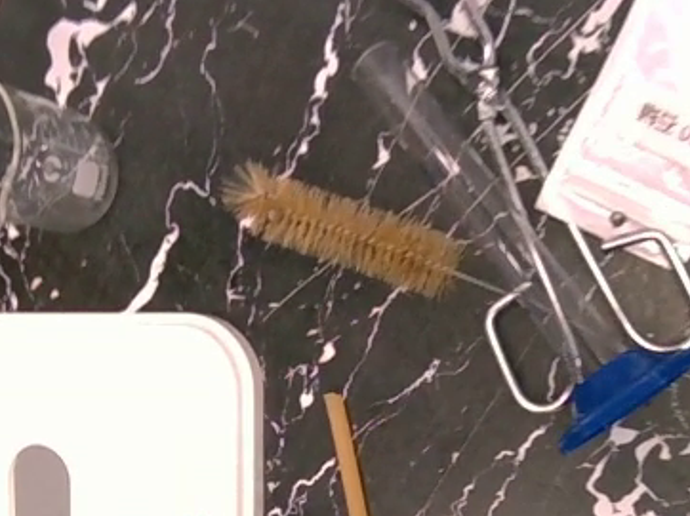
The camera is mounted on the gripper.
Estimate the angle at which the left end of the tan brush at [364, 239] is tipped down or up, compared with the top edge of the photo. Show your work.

Ends: left [222, 191]; right [502, 286]
Result: Up by 19°.

